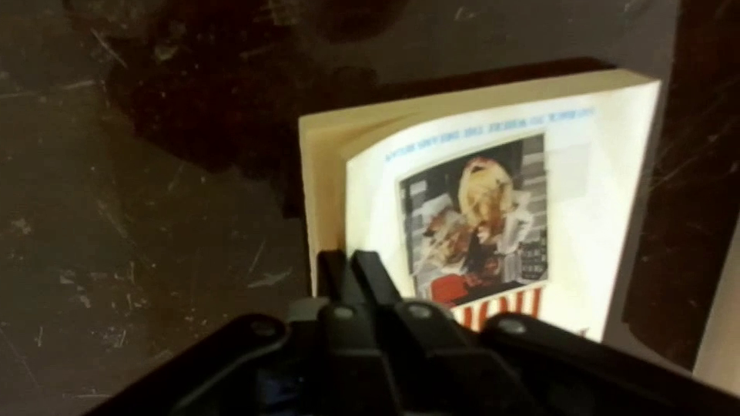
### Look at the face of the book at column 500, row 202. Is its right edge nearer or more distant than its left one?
More distant.

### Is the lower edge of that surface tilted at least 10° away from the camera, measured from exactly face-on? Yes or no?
Yes.

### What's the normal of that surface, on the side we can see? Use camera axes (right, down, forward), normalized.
x=0.36, y=0.34, z=-0.87

